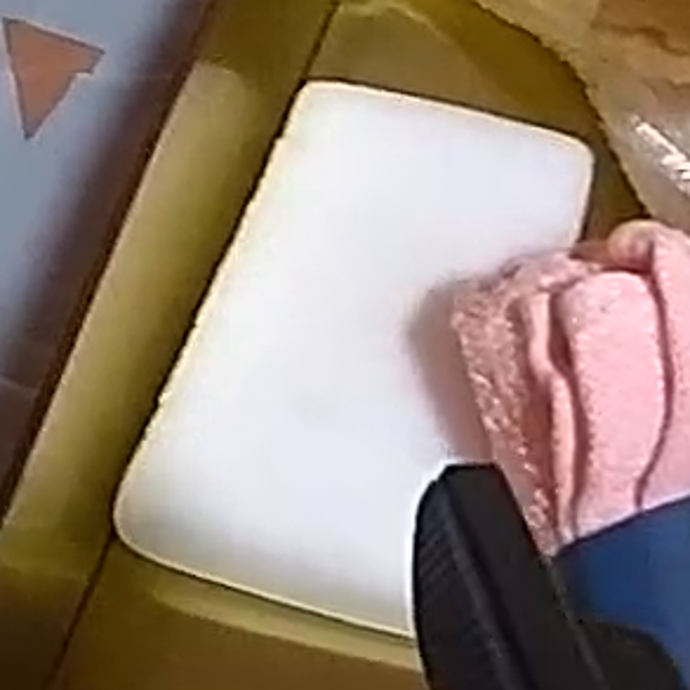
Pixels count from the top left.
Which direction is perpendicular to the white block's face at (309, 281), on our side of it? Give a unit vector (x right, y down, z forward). [0.02, -0.50, -0.87]
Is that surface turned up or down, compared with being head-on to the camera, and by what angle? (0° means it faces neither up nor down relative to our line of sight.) 33 degrees up
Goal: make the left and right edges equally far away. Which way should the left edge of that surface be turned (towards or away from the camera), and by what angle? 0 degrees
